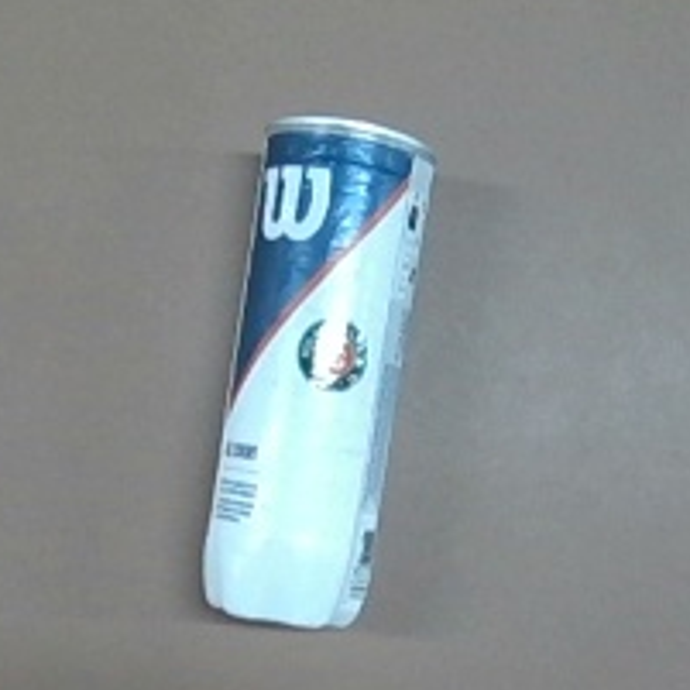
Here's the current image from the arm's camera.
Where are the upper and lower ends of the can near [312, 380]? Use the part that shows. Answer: [350, 119] and [276, 624]
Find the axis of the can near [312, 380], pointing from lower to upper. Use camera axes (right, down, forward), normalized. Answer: (0.15, -0.98, 0.09)
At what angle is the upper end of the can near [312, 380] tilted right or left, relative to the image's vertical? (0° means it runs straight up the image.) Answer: 8° right.
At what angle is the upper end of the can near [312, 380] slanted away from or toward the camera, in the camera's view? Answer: 4° away from the camera.
